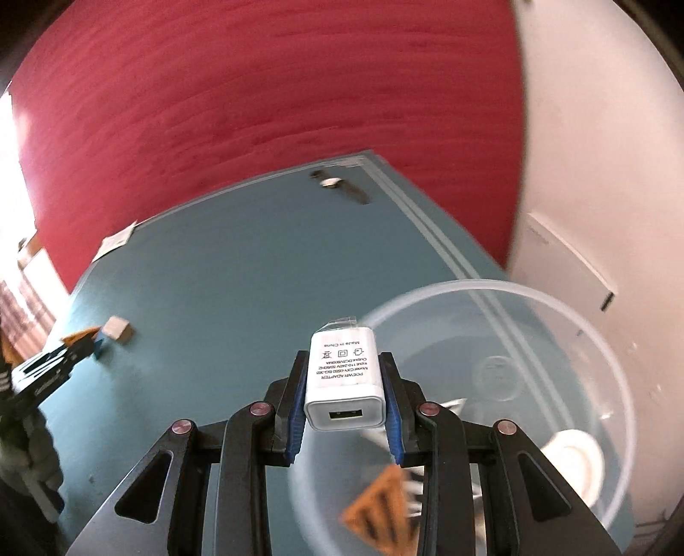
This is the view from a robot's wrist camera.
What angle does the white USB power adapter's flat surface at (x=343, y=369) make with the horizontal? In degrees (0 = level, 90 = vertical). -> 12°
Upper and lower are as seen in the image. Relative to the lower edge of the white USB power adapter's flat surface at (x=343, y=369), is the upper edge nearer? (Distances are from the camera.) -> no
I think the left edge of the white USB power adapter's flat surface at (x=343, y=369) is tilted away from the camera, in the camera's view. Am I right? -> yes
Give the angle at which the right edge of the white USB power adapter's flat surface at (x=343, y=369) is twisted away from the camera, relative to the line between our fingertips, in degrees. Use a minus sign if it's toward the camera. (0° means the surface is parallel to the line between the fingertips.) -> -9
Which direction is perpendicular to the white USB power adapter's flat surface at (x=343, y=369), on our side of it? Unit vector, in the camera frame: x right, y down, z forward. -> [-0.15, -0.86, -0.49]
